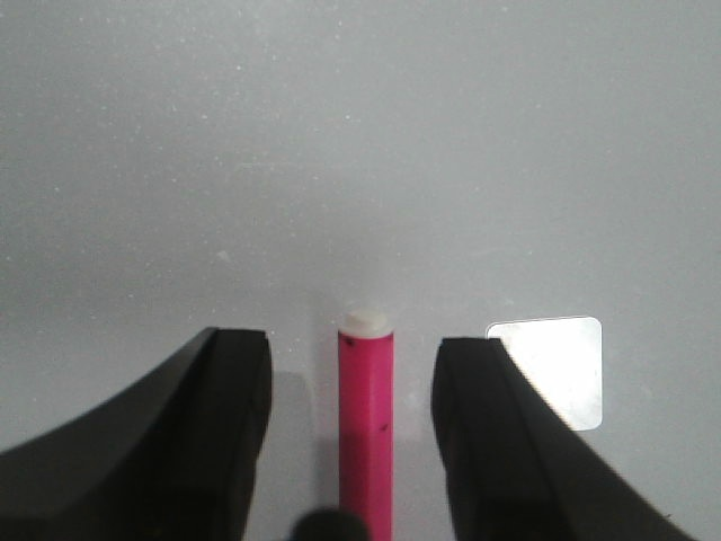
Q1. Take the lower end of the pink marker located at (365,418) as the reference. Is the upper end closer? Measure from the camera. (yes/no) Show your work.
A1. Ends: upper (366,310); lower (363,540)
Axis, lower to upper (right, down, forward): (0.01, -0.99, -0.17)
Result: Yes

